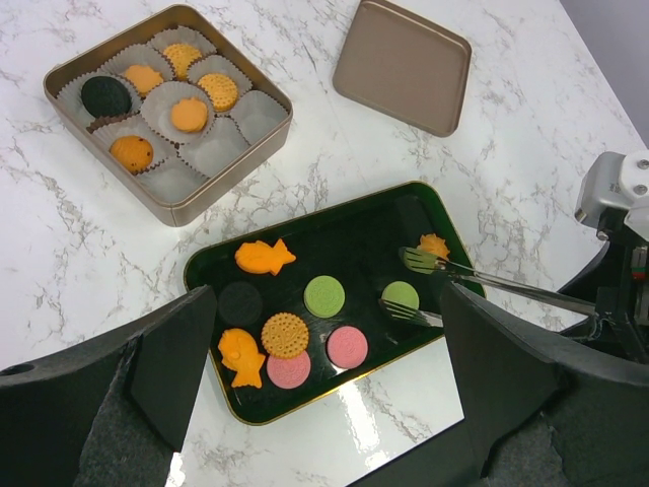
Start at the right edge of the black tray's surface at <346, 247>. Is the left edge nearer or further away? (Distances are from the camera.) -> Nearer.
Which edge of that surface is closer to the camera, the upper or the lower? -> The lower edge.
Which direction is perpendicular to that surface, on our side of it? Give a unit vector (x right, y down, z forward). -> (0.25, -0.29, -0.93)
